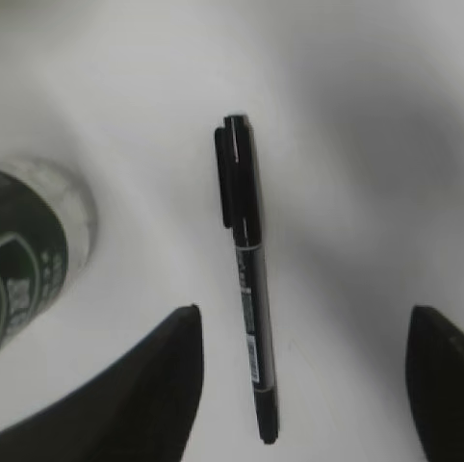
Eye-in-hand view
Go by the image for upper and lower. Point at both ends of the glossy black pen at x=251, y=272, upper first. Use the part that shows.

x=232, y=115 and x=271, y=443

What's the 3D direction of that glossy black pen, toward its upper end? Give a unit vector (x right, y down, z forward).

[-0.13, -0.94, -0.32]

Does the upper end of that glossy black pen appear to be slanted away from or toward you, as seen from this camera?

toward

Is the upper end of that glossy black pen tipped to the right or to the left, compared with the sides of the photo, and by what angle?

left by 7 degrees

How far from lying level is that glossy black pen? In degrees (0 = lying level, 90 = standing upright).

2 degrees

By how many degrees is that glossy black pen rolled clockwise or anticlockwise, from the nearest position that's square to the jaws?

anticlockwise by 5 degrees

